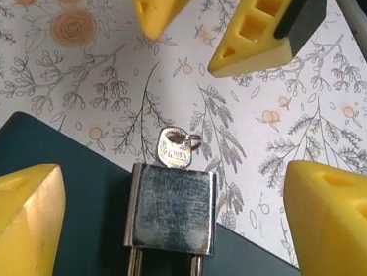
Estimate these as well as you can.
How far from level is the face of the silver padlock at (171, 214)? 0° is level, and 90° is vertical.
4°

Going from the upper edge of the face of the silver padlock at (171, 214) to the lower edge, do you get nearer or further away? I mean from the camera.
Nearer

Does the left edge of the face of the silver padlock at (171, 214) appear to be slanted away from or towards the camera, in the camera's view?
Towards

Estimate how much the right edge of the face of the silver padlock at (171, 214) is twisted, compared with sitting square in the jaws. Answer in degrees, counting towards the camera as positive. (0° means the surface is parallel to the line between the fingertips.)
-11

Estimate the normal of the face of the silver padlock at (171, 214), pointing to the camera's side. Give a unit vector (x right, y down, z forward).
[0.20, -0.32, -0.93]

